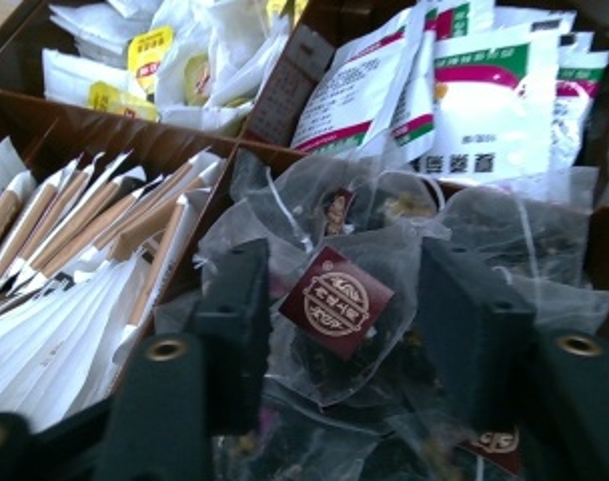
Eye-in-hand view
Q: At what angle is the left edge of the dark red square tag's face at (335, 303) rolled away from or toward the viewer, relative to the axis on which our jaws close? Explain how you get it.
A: Normal (right, down, forward): (-0.14, -0.19, -0.97)
Line between the fingertips: (1.00, 0.01, 0.00)
Result: 8 deg away from the viewer
